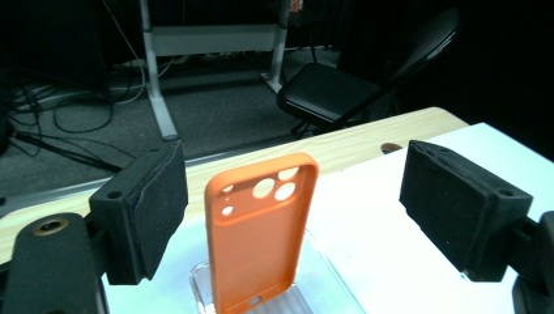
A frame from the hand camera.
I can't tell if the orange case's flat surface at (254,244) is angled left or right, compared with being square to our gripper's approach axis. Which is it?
right
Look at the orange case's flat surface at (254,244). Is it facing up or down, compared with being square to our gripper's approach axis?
down
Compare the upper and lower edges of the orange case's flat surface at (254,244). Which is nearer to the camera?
upper
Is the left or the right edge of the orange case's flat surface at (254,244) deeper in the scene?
right
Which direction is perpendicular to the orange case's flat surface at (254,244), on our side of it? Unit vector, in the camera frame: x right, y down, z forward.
[0.47, 0.51, -0.72]
